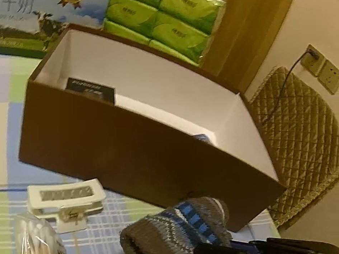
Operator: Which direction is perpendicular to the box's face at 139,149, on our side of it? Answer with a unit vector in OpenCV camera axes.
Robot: (0.07, 0.58, -0.81)
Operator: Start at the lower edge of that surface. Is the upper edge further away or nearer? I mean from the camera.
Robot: Nearer
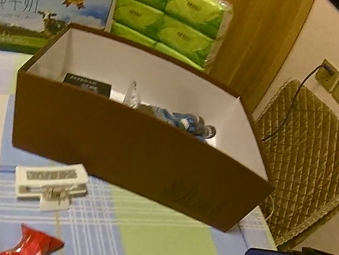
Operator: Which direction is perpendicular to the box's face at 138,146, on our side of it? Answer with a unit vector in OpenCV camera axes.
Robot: (-0.02, 0.55, -0.84)
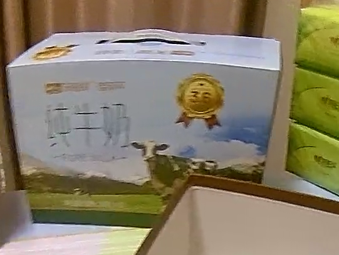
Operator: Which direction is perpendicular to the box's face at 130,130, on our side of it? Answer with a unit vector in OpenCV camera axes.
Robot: (-0.17, 0.39, -0.91)
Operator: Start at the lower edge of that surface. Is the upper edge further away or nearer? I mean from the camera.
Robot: Nearer
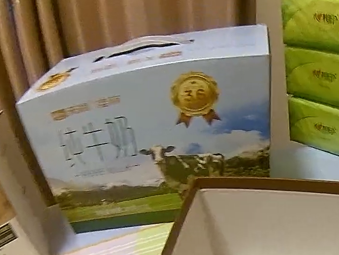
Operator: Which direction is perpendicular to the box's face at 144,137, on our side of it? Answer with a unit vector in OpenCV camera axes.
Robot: (-0.17, 0.47, -0.87)
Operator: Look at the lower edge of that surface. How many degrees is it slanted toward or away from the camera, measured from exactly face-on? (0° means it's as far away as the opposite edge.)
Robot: Away by 30 degrees
